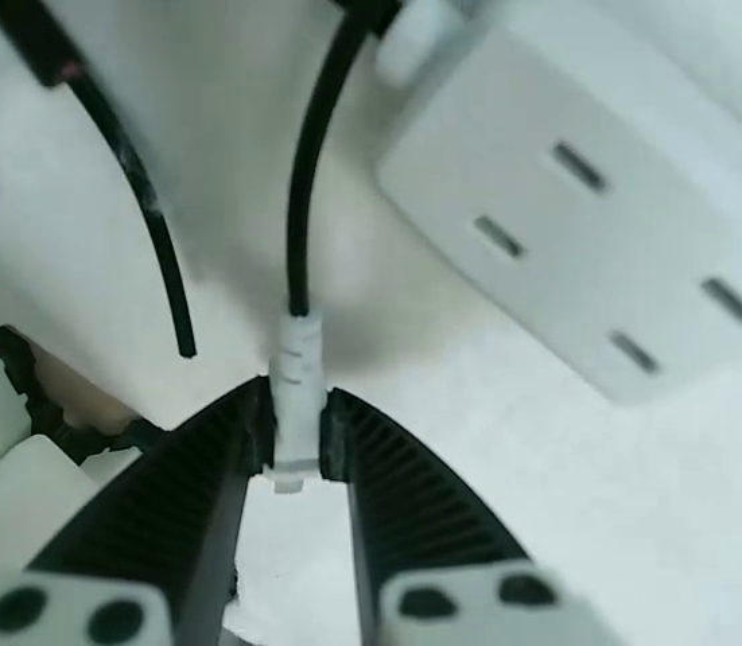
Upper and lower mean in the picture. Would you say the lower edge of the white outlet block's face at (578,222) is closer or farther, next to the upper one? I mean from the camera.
Farther.
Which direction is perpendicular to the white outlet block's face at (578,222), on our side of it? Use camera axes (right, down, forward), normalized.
x=-0.32, y=0.60, z=-0.73
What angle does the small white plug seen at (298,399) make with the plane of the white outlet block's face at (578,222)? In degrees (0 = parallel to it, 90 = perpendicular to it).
25 deg.
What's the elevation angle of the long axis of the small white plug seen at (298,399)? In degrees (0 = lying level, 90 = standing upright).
27 deg.
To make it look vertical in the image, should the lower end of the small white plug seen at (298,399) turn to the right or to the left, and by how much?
Turn it 1 deg to the right.
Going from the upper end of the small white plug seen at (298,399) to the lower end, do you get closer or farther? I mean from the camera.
Farther.
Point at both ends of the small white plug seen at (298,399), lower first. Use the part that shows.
(296,492) and (299,309)
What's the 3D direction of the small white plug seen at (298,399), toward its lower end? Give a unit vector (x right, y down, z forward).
x=-0.05, y=0.97, z=0.24
